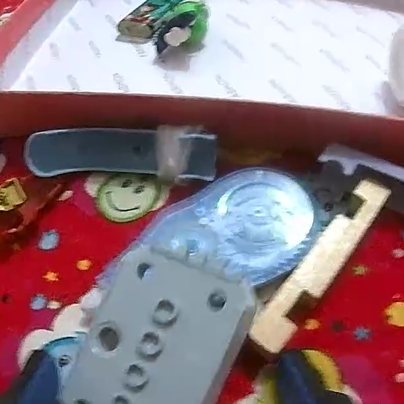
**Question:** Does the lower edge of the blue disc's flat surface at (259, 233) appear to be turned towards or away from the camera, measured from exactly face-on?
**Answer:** Towards

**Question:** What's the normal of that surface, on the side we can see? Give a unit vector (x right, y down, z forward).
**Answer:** (-0.10, -0.41, -0.91)

